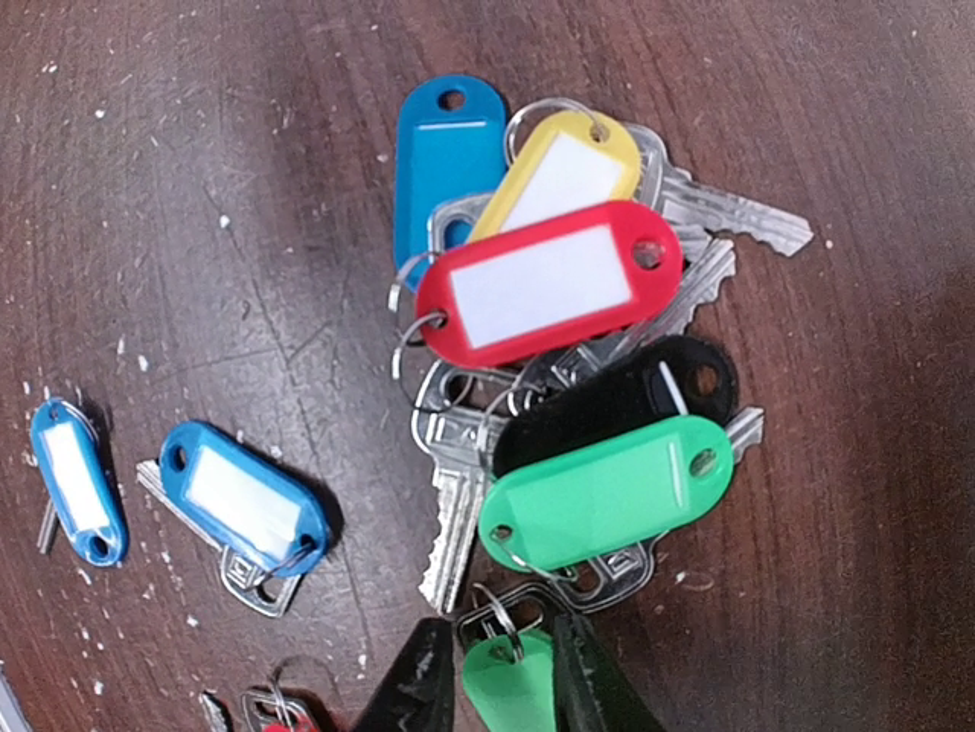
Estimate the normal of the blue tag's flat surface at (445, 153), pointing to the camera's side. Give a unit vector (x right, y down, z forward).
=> x=-0.10, y=-0.01, z=-1.00
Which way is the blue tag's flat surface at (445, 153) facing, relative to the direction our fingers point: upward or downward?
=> up
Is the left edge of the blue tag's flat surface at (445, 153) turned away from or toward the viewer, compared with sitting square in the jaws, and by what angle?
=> 4 degrees away
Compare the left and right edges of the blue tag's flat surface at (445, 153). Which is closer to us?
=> right
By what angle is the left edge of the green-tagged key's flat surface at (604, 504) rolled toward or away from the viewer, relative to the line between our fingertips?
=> 4 degrees toward
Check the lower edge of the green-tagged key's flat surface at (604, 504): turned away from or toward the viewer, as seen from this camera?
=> away
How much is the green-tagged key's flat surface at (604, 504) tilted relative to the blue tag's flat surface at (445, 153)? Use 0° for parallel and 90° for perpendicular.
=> 13 degrees
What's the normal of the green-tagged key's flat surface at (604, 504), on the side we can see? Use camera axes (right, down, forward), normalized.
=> x=0.04, y=0.17, z=-0.98
